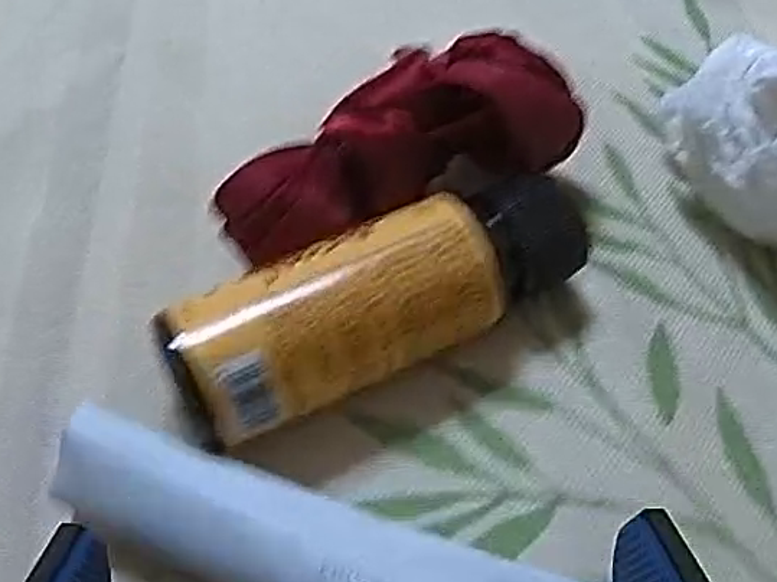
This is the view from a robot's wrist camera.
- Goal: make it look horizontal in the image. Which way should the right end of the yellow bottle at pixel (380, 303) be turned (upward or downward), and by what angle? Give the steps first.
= Ends: right (576, 208); left (183, 398)
Result: turn it down by 26°
